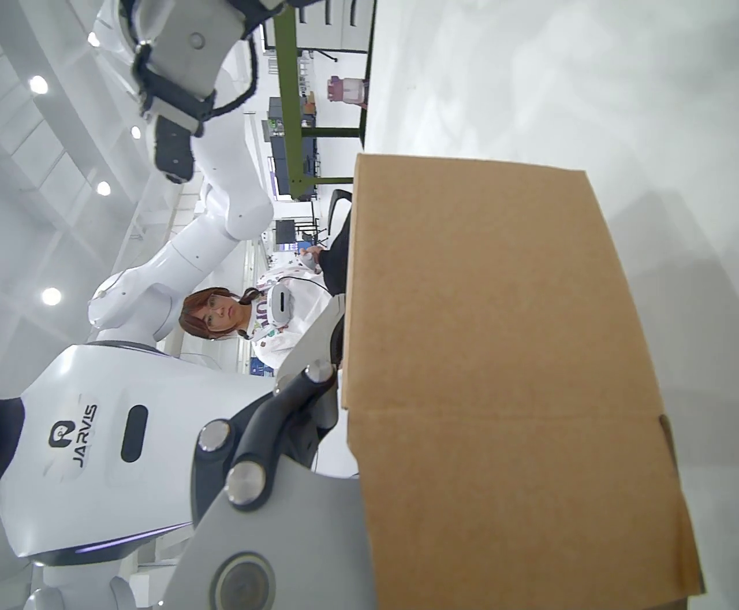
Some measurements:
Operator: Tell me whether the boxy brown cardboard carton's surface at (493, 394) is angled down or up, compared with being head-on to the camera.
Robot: Up.
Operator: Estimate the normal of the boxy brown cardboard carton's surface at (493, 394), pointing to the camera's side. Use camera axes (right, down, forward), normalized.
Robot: (0.07, -0.39, -0.92)
